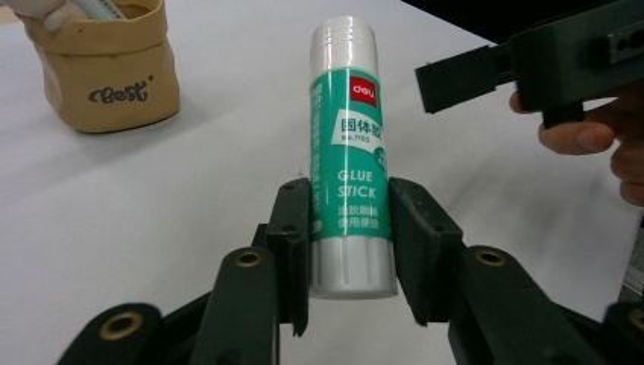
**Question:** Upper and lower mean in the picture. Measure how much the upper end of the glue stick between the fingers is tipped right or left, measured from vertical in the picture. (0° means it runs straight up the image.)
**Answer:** 3° left

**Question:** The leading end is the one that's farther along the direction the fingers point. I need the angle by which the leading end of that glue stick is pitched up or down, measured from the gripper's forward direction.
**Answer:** 50° up

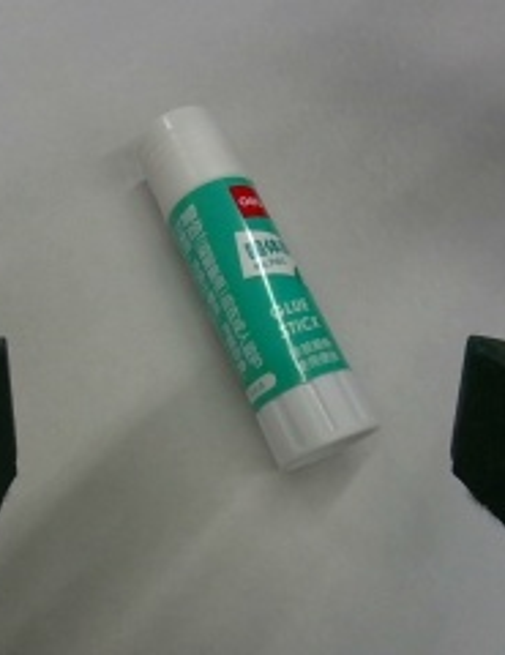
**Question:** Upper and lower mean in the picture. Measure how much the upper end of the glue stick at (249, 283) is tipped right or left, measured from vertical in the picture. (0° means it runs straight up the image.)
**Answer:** 27° left

